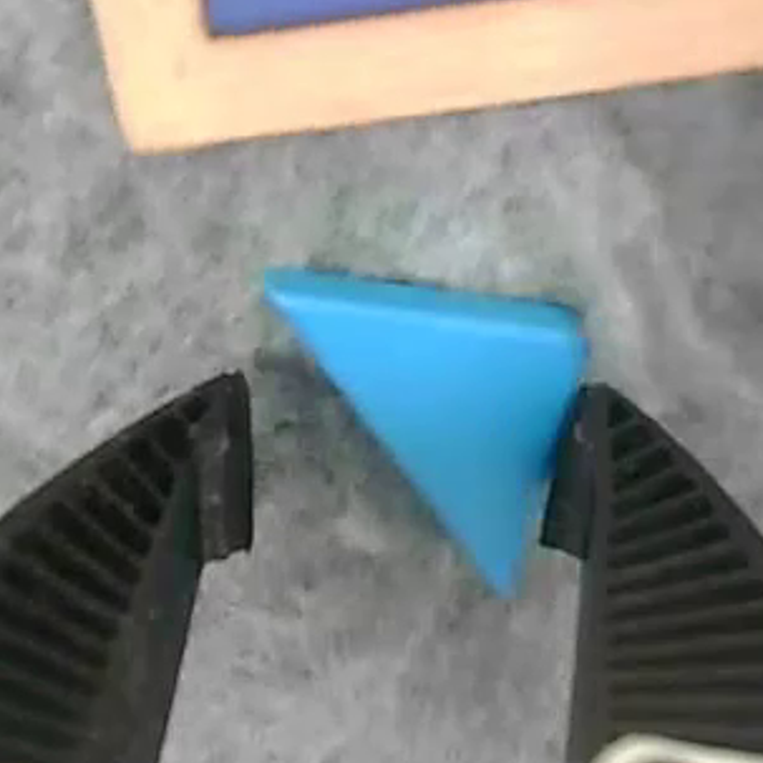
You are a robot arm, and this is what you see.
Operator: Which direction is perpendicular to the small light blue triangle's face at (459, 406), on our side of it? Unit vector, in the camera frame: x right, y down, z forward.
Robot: x=0.10, y=0.47, z=-0.88
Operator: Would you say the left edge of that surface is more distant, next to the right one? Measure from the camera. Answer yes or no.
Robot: no
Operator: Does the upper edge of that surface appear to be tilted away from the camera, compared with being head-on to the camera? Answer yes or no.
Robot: no
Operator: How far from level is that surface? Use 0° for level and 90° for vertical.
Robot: 0 degrees
